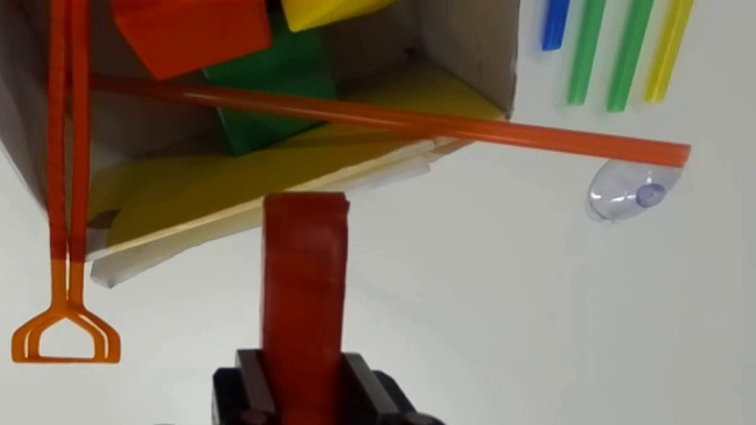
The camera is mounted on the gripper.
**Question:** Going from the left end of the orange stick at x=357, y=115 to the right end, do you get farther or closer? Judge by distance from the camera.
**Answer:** Closer.

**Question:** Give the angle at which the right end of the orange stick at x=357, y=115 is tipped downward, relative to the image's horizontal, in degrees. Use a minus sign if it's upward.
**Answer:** 7

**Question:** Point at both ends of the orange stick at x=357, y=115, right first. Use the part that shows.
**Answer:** x=688, y=157 and x=88, y=81

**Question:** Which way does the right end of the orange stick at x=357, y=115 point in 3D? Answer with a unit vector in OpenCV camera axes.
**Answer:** x=0.97, y=0.21, z=-0.10

